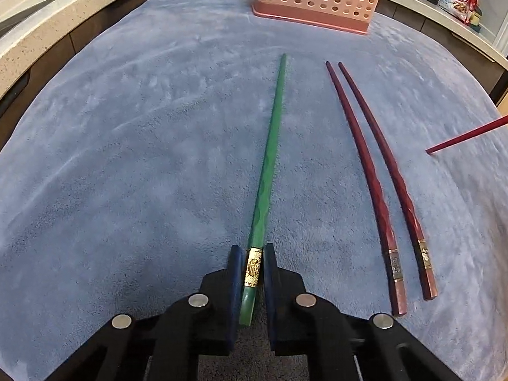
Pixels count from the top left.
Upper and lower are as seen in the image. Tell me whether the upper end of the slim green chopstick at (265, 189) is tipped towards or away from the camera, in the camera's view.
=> Away
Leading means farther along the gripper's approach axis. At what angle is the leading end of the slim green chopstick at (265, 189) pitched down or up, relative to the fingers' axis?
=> Up by 42°
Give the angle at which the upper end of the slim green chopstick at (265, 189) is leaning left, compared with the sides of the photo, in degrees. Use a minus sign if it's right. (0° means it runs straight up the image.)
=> -9
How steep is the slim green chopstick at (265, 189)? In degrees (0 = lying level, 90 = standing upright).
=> 0°
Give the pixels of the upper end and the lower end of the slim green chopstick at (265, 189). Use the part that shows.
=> (284, 53) and (242, 325)
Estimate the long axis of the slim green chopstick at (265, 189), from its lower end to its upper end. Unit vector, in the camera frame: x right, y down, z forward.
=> (0.15, -0.84, 0.52)
